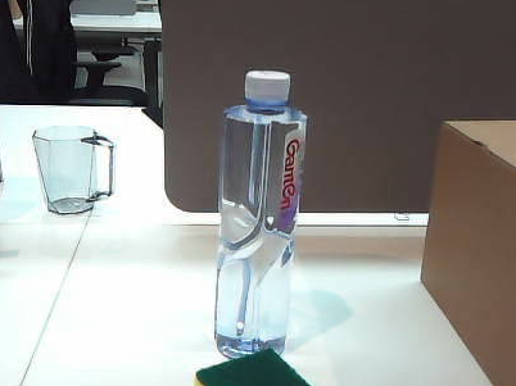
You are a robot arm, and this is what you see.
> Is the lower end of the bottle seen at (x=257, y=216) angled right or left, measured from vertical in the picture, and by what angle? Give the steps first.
Ends: lower (x=249, y=359); upper (x=266, y=70)
Result: Left by 3 degrees.
